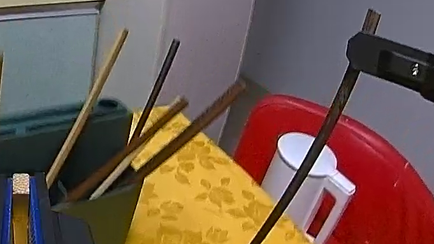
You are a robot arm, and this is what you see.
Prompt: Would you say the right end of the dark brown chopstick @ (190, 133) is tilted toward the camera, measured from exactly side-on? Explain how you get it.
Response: Ends: right (244, 83); left (134, 179)
Axis, left to right (right, down, forward): (0.76, -0.64, -0.12)
Result: Yes

